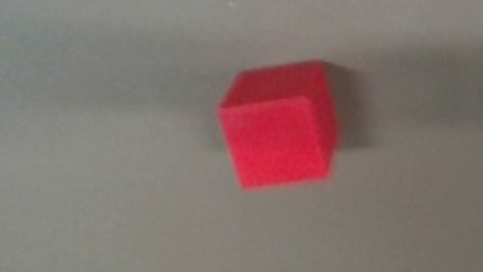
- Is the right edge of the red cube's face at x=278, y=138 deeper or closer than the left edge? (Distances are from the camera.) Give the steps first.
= Normal (right, down, forward): x=-0.23, y=0.42, z=-0.88
Result: Closer
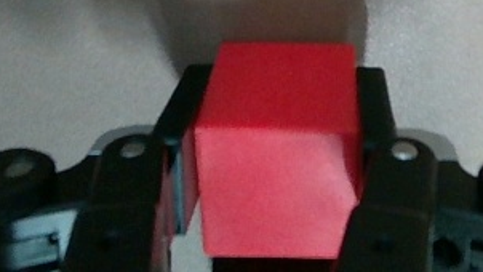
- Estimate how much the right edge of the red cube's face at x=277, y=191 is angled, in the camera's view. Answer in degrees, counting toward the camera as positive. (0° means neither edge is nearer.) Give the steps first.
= Normal (right, down, forward): x=-0.13, y=0.55, z=-0.82
Result: 5
